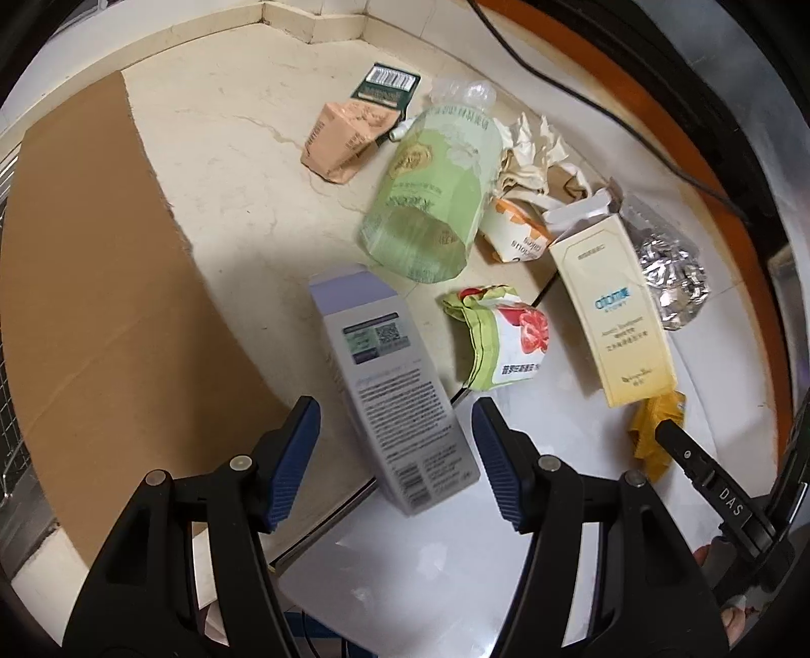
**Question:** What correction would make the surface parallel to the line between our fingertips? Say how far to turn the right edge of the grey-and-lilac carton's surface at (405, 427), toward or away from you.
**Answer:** turn it toward me by 15 deg

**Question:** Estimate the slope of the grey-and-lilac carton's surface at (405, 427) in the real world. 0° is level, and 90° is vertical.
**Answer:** 5 deg

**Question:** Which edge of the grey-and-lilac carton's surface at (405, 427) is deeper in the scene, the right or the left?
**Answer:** right

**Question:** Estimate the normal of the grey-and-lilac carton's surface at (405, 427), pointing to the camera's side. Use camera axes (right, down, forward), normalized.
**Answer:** (0.28, -0.26, -0.92)

